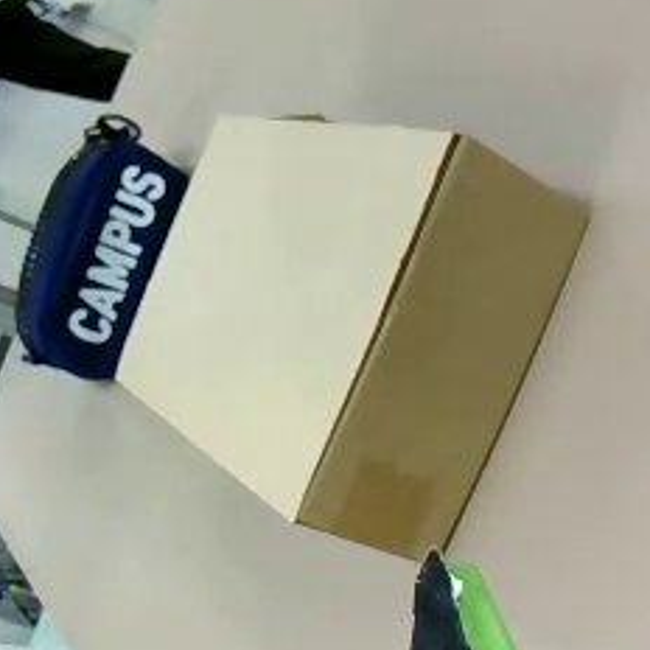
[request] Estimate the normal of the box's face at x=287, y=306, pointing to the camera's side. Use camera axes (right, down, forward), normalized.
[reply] [-0.75, -0.36, -0.56]
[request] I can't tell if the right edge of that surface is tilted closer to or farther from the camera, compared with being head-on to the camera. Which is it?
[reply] closer
